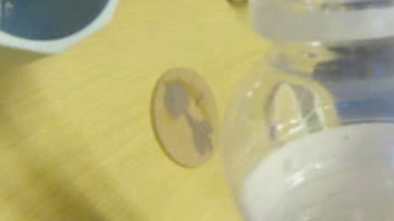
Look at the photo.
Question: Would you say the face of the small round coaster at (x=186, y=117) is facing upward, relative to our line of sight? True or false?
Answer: True

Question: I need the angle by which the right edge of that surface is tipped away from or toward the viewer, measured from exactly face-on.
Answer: Away by 52°

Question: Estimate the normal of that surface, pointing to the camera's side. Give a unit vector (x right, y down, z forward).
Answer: [0.79, -0.18, -0.58]

